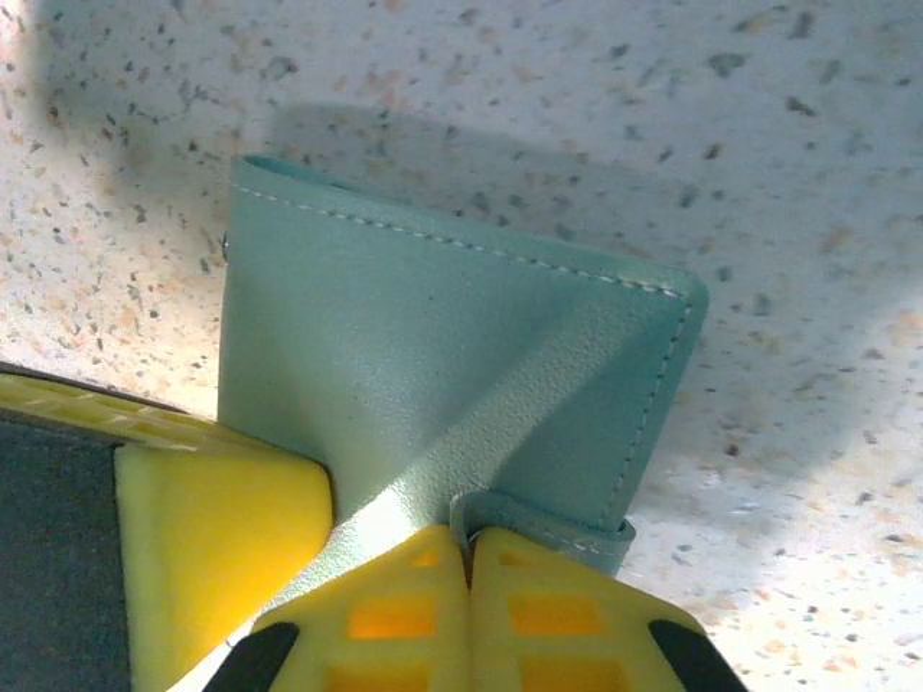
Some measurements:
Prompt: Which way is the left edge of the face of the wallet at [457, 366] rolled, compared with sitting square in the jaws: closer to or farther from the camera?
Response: farther

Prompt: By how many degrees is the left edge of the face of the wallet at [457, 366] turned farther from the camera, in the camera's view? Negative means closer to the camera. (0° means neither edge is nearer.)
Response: 18

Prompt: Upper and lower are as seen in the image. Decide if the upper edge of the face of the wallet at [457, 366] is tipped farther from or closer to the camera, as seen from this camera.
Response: closer

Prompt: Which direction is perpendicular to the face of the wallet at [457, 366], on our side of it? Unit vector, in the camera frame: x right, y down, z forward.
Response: (-0.28, 0.24, -0.93)

